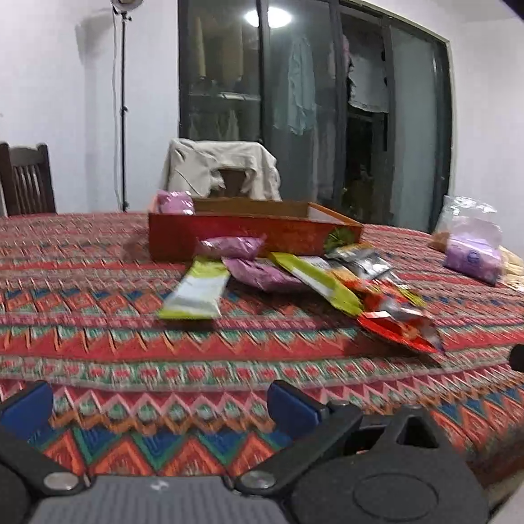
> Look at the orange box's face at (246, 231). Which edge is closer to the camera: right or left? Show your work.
Normal (right, down, forward): x=0.24, y=0.33, z=-0.91
Result: Left.
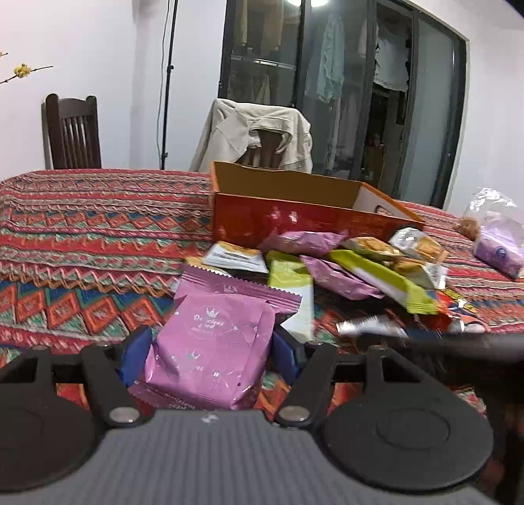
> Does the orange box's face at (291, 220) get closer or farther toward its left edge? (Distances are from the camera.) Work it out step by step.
Normal (right, down, forward): x=0.16, y=0.52, z=-0.84
Result: Closer.
